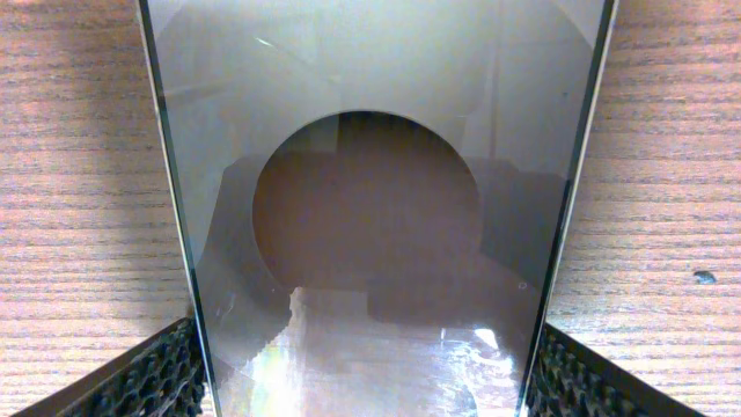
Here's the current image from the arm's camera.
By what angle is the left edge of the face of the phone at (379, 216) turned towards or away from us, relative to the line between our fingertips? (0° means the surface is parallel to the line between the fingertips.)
0 deg
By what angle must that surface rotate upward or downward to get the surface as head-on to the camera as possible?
turn it upward by 22 deg
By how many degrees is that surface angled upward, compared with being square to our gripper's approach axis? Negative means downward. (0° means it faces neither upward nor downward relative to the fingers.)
5
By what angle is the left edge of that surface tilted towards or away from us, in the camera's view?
0 deg
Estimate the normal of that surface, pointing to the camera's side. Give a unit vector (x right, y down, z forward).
[-0.01, 0.36, -0.93]
